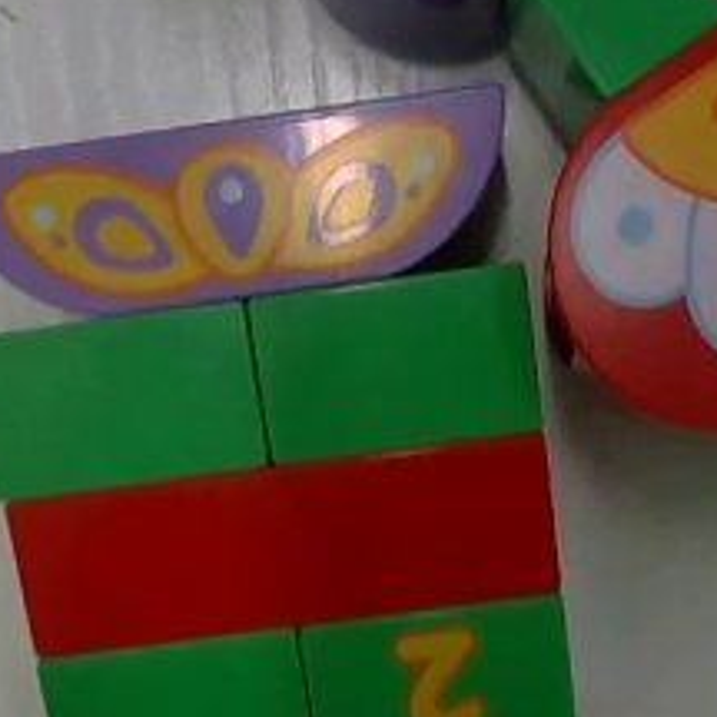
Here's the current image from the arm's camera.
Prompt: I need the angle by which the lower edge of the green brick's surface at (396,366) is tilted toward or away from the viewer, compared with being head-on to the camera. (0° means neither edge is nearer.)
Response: Away from the viewer by 1 degree

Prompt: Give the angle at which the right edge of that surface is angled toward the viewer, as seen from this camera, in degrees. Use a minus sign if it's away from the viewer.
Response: 1

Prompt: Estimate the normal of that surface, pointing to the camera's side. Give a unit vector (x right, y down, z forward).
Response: x=-0.05, y=0.02, z=-1.00

